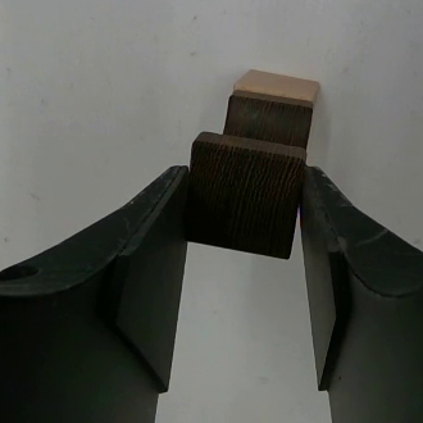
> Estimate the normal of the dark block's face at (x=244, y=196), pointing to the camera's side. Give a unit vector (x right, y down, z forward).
x=-0.23, y=0.32, z=-0.92
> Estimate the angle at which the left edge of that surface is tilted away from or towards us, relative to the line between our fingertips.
away by 8°
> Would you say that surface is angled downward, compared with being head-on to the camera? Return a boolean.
true
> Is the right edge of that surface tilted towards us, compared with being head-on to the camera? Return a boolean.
true
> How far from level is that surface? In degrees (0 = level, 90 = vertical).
8°
